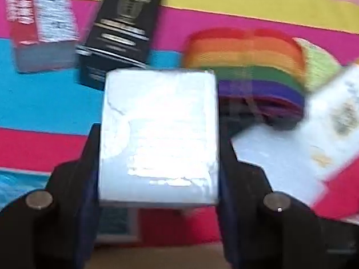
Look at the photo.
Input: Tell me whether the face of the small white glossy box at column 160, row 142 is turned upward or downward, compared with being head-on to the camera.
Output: Upward
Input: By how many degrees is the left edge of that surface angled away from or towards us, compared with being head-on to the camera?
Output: 8° towards us
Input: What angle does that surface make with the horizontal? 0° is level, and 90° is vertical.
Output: 13°
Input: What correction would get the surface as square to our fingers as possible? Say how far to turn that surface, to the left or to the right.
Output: Turn it 9° to the left
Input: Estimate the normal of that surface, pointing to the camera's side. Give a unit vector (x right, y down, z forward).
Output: (0.18, -0.21, -0.96)
